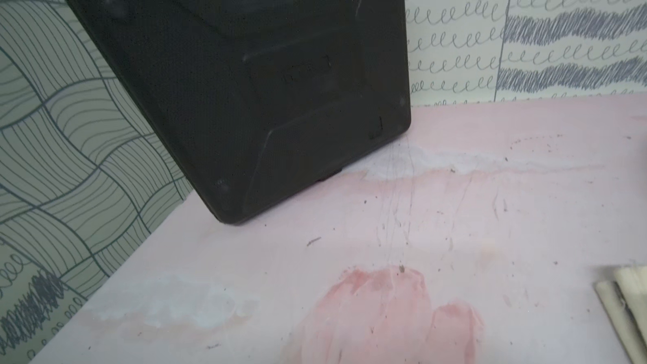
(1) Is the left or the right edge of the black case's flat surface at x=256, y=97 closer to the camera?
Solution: Left.
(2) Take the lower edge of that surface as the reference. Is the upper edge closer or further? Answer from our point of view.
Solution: Closer.
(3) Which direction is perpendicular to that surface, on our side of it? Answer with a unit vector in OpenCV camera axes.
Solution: x=0.48, y=0.38, z=-0.79
